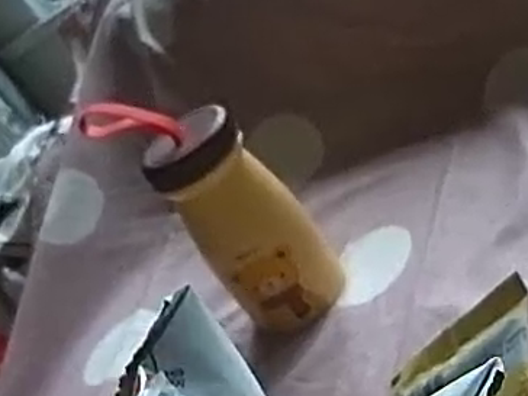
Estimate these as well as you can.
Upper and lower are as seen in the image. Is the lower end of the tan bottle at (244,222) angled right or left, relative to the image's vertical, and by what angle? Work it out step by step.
Ends: lower (315,319); upper (173,124)
Result: 36° right
